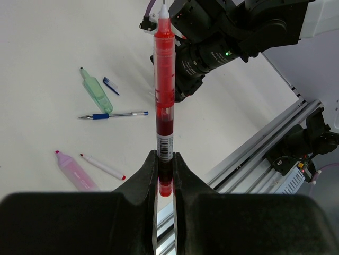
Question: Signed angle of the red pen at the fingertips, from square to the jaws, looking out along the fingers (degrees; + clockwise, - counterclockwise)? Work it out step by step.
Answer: Ends: upper x=164, y=4; lower x=165, y=196
Axis, lower to upper (right, down, forward): [0.01, -0.82, -0.57]
Fingers: [0.01, -0.76, 0.66]
Result: 0

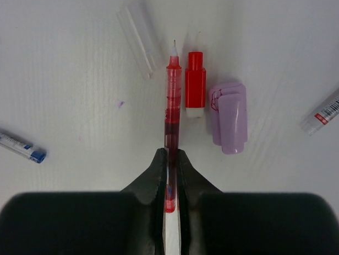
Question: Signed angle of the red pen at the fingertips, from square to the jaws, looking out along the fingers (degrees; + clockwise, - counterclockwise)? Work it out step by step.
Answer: Ends: upper x=174, y=40; lower x=170, y=212
Axis, lower to upper (right, down, forward): [0.02, -0.96, -0.29]
Fingers: [0.01, -0.77, 0.64]
Result: 2

